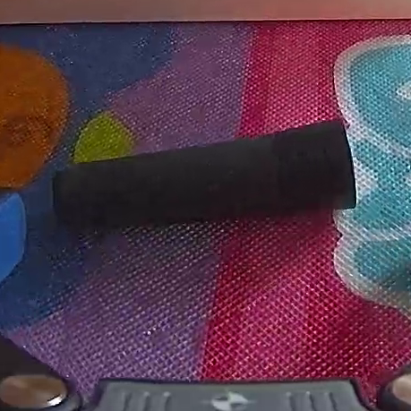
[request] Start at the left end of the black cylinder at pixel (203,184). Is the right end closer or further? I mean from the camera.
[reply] closer
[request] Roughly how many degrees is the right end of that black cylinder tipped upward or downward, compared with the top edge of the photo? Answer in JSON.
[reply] {"direction": "up", "degrees": 7}
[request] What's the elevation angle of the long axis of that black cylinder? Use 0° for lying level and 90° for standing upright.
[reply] 3°
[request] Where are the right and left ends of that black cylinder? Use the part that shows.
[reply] (352,162) and (53,200)
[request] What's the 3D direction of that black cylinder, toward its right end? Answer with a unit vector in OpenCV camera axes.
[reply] (0.98, -0.12, -0.14)
